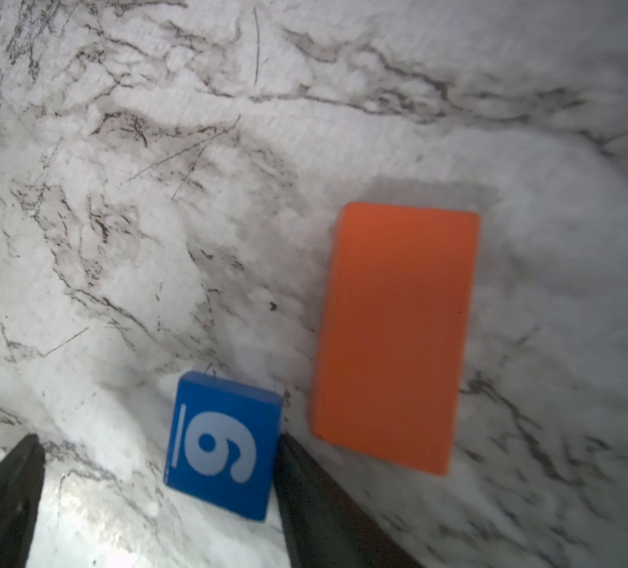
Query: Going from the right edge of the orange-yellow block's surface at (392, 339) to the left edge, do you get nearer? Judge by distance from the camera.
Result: yep
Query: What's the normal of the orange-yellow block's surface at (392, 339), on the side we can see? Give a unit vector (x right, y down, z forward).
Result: x=0.11, y=-0.08, z=-0.99
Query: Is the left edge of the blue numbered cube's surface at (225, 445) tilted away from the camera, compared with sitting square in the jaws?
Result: yep
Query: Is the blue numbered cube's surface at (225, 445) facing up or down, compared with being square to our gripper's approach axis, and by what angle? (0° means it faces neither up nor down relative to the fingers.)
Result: up by 32°
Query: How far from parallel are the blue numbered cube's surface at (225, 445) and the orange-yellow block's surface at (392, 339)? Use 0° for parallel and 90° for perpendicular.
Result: 4°
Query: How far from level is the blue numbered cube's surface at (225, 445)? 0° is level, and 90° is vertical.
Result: 3°
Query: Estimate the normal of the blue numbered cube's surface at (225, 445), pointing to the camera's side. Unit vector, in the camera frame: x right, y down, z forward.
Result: x=0.17, y=-0.06, z=-0.98
